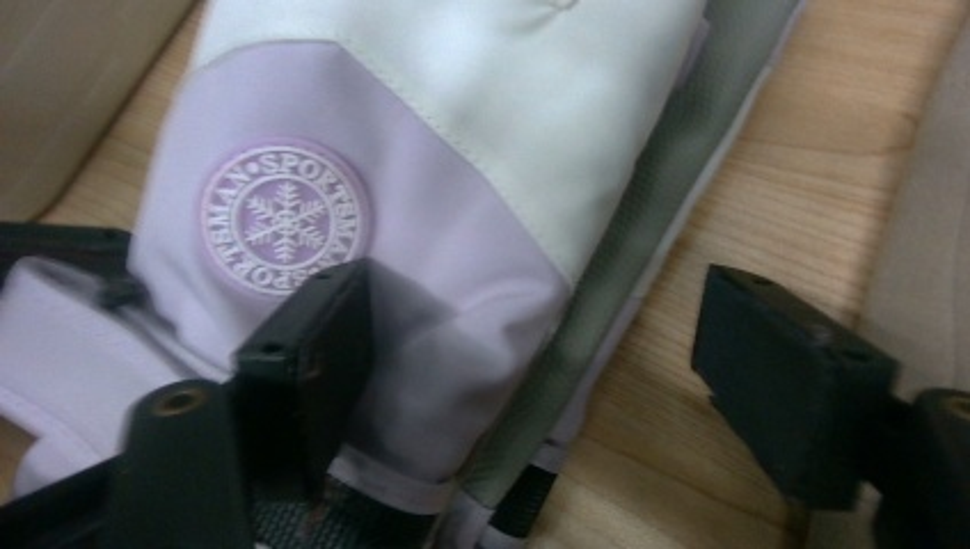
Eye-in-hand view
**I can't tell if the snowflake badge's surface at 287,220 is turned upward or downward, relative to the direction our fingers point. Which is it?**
Up

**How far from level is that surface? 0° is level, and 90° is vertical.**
32 degrees

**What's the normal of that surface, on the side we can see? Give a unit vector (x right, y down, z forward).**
x=-0.01, y=0.17, z=-0.99

